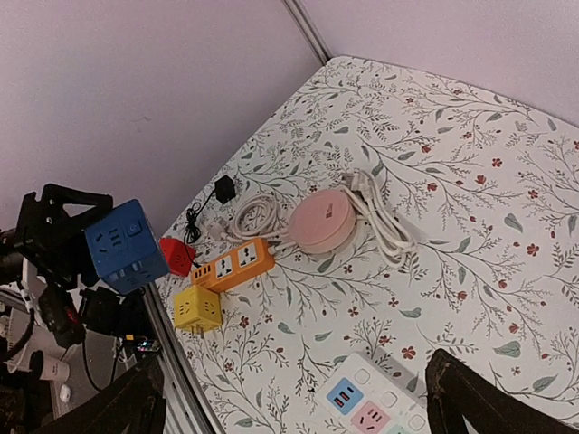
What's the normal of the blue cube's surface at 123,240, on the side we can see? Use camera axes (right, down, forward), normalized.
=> (0.25, -0.41, -0.88)
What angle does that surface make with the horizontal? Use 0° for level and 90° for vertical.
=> 44°.
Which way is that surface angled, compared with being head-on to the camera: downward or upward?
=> Up.
